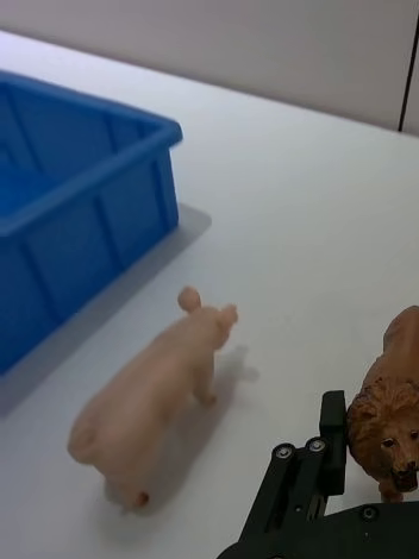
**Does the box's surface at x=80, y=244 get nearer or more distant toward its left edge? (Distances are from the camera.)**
Nearer.

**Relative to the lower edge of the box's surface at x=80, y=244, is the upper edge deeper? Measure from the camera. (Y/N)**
N

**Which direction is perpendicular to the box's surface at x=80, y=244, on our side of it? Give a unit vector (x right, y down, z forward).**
(0.86, 0.35, -0.37)

